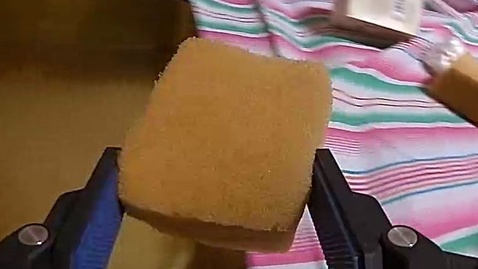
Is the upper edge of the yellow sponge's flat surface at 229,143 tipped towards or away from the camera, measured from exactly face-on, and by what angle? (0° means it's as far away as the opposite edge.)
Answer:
Away by 27 deg
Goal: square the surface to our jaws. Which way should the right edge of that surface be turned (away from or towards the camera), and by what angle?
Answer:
Turn it away from the camera by 3 deg
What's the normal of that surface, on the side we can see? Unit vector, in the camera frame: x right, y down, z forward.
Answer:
x=0.02, y=-0.47, z=-0.88
